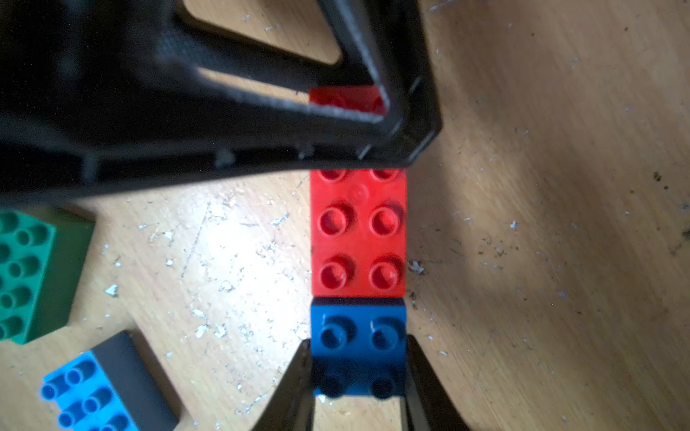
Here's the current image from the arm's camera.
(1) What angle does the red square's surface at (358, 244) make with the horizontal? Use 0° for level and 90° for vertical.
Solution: 1 degree
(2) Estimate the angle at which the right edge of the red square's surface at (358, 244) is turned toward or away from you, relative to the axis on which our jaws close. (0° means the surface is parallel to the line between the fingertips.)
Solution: 2 degrees toward
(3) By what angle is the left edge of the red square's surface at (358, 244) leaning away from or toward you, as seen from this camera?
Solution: 0 degrees
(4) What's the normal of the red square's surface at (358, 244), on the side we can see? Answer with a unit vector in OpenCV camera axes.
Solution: (-0.05, 0.06, -1.00)
